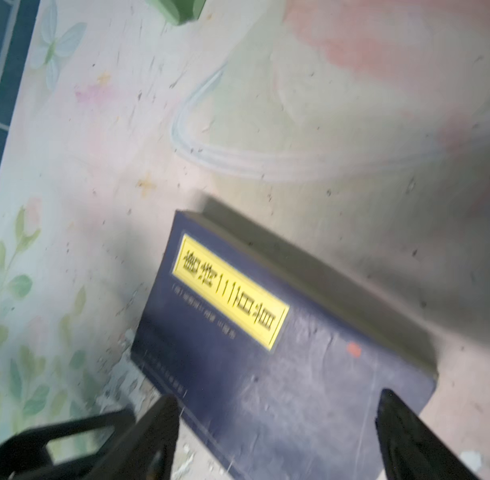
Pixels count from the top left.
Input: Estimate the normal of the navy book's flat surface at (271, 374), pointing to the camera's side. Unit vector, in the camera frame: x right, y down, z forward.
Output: [-0.50, -0.04, -0.87]
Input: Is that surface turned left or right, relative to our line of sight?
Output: Left.
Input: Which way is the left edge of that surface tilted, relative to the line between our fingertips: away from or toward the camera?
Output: Away from the camera.
